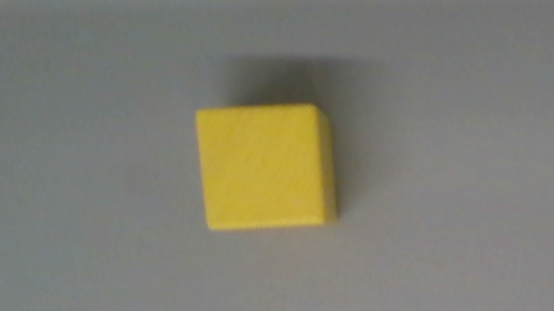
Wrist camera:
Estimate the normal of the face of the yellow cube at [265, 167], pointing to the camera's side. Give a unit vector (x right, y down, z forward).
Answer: [-0.15, -0.06, -0.99]
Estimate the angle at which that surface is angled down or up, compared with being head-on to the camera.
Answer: 3° up
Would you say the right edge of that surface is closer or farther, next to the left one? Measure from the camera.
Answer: closer
